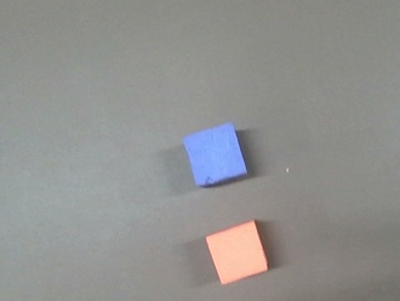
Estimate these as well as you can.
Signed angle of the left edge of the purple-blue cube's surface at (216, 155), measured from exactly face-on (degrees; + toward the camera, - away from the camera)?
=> -3
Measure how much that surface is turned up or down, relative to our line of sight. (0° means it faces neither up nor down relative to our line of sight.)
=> 4° up
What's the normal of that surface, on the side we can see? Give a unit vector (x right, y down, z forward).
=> x=-0.08, y=-0.08, z=-0.99
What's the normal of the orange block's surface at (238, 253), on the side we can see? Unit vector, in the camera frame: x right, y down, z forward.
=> x=-0.08, y=0.01, z=-1.00
